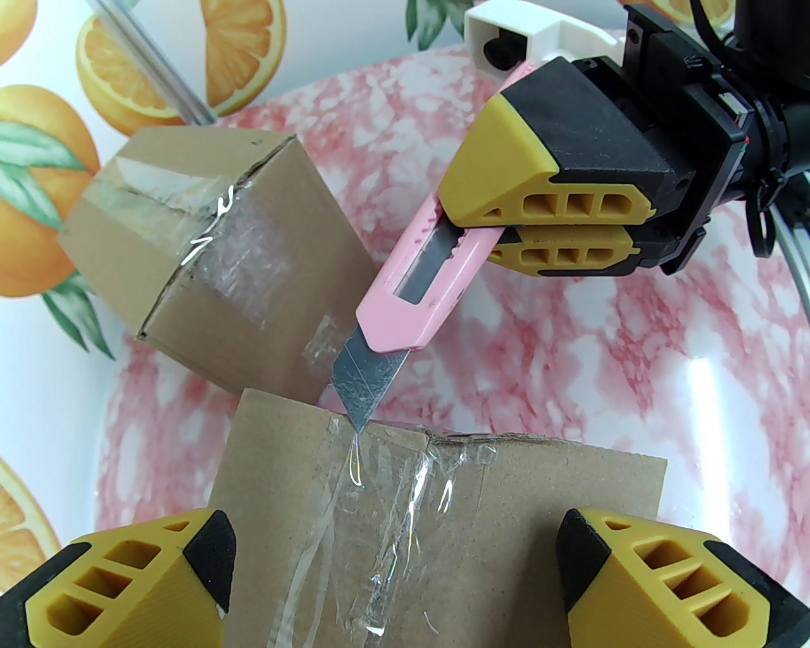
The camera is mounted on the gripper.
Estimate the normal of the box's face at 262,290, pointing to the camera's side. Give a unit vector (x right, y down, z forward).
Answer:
(0.81, 0.37, -0.45)
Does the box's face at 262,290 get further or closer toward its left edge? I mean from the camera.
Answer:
Closer
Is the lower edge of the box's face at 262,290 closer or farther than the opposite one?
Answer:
Farther
